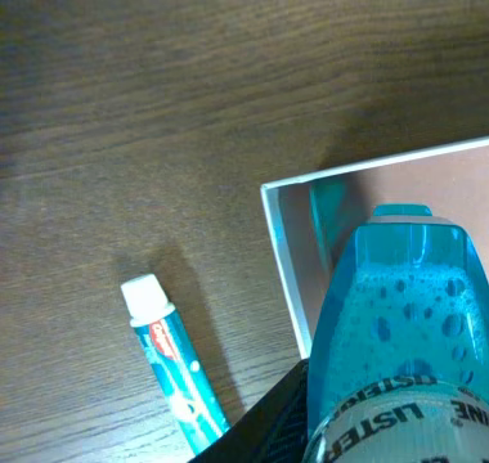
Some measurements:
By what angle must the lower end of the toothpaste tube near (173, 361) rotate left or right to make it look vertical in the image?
turn it 23° left
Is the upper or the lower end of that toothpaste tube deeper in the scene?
lower
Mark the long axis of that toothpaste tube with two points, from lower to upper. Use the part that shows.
(210, 446) and (138, 277)
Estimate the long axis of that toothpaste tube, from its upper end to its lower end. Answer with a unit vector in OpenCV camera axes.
x=0.32, y=0.94, z=0.09
